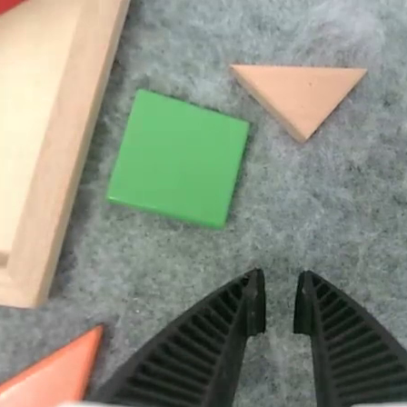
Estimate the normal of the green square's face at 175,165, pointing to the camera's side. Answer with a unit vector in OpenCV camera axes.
(0.04, -0.11, -0.99)
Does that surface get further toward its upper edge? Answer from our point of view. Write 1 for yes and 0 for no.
1
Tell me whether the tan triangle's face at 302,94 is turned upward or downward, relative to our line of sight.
upward
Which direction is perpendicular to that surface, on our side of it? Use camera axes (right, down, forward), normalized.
(0.03, -0.10, -0.99)
